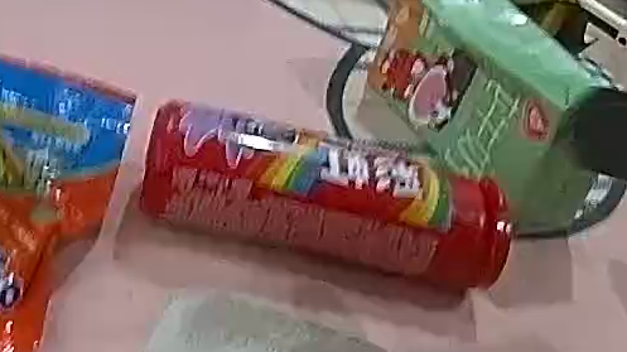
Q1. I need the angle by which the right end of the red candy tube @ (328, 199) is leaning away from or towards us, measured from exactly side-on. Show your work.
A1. Ends: right (509, 249); left (145, 158)
Axis, left to right (right, down, forward): [0.96, 0.23, 0.19]
Result: Away from us by 13 degrees

